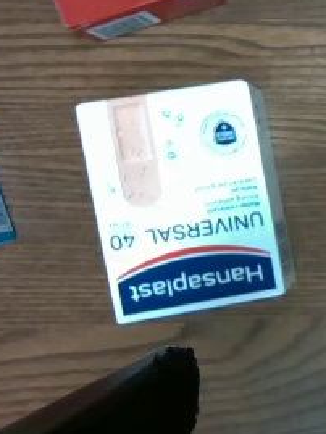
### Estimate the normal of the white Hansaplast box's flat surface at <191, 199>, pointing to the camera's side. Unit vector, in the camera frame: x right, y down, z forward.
[-0.37, 0.07, -0.93]

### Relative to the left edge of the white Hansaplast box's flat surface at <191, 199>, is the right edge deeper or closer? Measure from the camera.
closer

